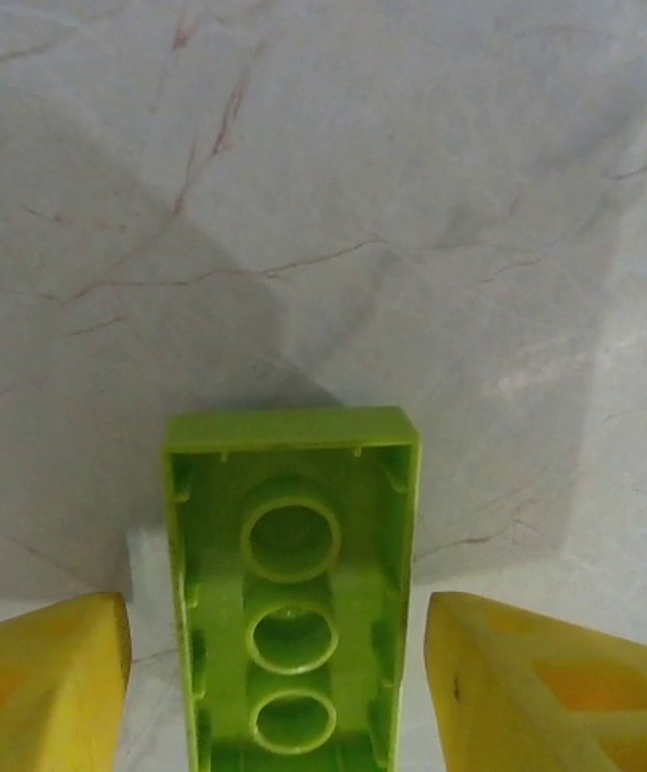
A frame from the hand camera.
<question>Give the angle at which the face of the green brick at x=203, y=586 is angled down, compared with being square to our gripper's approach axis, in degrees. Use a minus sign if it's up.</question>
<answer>-6</answer>
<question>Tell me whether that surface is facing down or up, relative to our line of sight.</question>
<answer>down</answer>
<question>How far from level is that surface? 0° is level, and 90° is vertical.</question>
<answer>1°</answer>
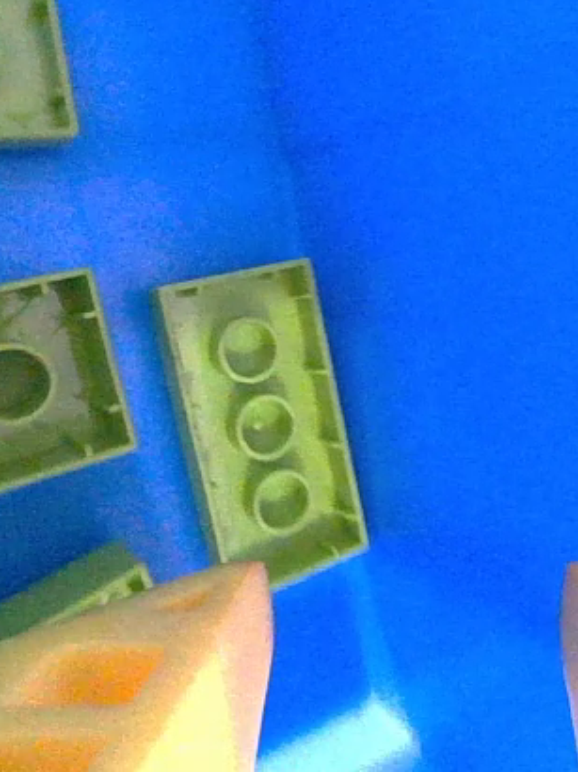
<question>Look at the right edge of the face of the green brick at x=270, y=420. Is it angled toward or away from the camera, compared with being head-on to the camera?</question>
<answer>away from the camera</answer>
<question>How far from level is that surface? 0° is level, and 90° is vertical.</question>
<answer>1°</answer>
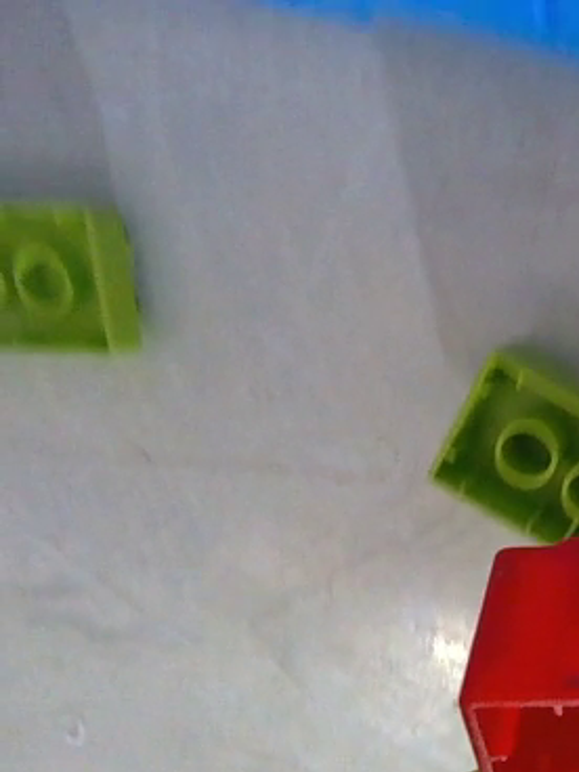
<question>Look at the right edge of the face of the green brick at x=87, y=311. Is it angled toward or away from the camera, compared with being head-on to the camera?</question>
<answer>toward the camera</answer>
